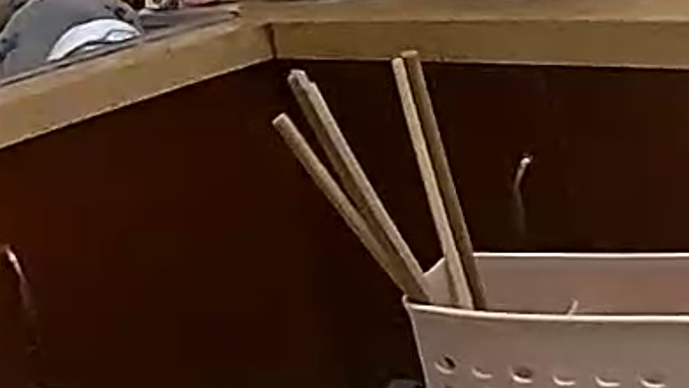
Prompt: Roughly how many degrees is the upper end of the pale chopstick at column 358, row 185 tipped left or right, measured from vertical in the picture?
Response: Left by 30 deg

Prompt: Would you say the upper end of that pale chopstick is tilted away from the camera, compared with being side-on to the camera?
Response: No

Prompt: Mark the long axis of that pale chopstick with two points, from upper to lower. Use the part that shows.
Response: column 295, row 68 and column 426, row 299

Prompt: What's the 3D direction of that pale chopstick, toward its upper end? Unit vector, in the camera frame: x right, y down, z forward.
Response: x=-0.49, y=-0.83, z=-0.28

